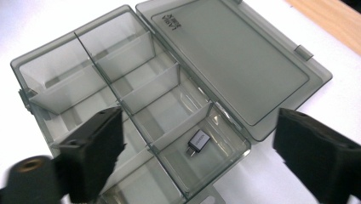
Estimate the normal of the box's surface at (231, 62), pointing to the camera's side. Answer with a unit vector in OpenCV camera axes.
[-0.01, -0.37, -0.93]
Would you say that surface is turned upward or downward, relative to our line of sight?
up
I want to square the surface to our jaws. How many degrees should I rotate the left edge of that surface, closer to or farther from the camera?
turn it 1 deg closer to the camera
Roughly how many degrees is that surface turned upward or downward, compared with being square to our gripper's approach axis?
39 deg up
